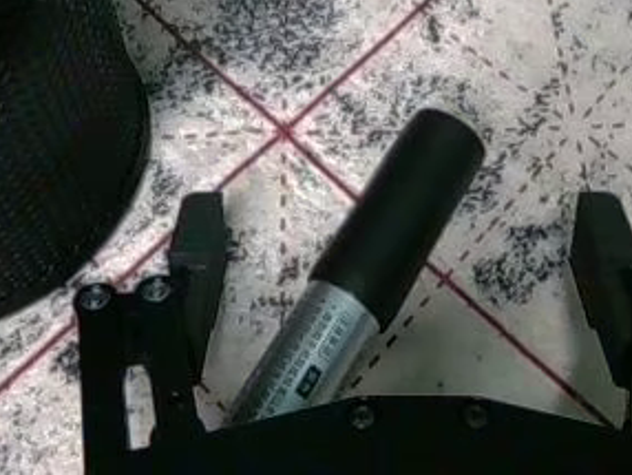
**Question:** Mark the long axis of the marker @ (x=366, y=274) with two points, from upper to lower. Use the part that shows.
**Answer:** (x=463, y=122) and (x=258, y=442)

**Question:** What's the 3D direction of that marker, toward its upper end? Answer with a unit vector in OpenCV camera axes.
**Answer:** [0.56, -0.76, 0.33]

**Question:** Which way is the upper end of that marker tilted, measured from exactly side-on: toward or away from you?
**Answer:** Away.

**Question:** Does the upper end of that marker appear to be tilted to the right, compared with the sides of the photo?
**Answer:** Yes.

